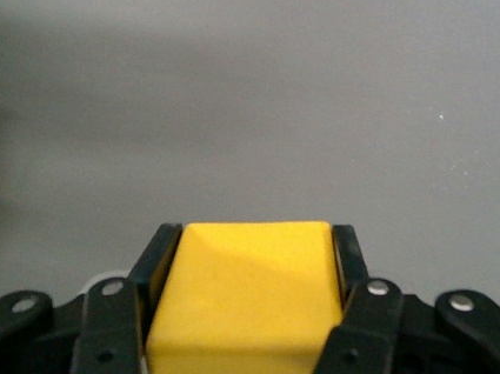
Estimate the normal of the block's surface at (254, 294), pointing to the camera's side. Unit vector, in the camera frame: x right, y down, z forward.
x=-0.06, y=-0.84, z=-0.54
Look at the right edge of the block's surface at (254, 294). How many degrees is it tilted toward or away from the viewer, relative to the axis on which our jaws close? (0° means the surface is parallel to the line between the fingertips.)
Toward the viewer by 1°.
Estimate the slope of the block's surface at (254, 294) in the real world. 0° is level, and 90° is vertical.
88°.
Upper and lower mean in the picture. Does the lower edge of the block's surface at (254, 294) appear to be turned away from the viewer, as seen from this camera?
No.
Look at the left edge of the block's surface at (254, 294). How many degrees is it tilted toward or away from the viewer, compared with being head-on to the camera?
Away from the viewer by 5°.
